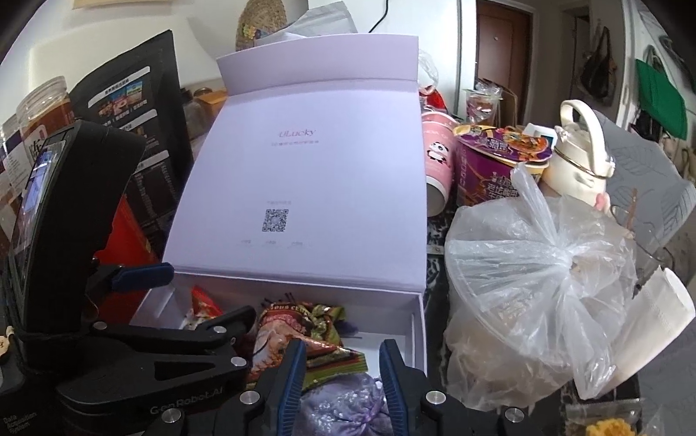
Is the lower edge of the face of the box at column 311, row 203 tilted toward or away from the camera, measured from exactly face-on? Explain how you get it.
Normal (right, down, forward): x=-0.12, y=-0.43, z=-0.89
Result: toward
